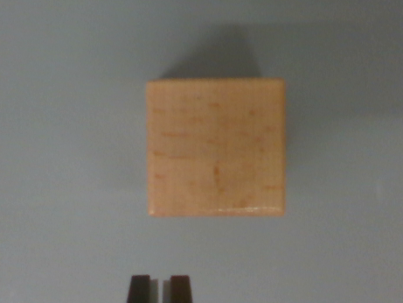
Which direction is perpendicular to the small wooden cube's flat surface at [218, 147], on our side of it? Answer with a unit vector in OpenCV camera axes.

(0.04, 0.12, -0.99)

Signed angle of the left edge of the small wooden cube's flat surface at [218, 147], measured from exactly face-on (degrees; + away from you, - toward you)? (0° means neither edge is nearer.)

-4

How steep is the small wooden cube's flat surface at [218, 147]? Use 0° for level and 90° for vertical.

0°

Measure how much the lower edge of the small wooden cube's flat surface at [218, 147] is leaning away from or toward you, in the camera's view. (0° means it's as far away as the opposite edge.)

7° away from me

